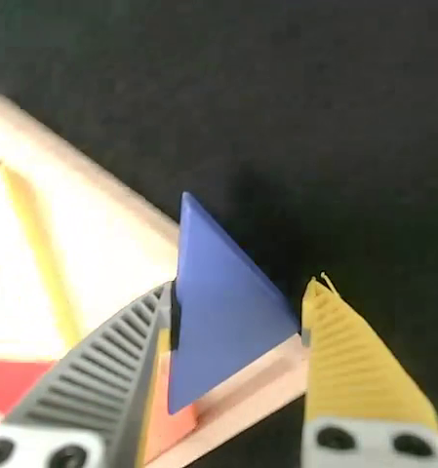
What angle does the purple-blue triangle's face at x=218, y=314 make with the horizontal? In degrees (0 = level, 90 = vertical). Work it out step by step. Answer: Normal (right, down, forward): (0.06, 0.49, -0.87)
Up: (-0.11, 0.52, -0.85)
Result: 10 degrees
